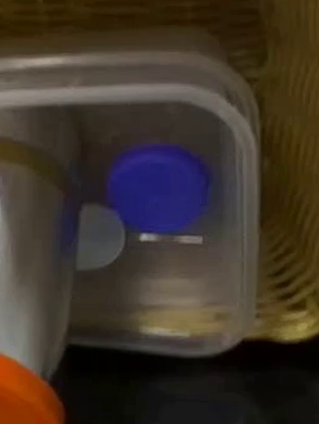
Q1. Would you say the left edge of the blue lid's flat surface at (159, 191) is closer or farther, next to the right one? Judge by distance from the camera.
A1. Farther.

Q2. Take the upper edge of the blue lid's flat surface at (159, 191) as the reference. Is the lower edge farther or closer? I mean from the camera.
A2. Farther.

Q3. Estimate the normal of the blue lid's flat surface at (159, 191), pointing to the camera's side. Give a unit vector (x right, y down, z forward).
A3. [-0.19, 0.39, -0.90]

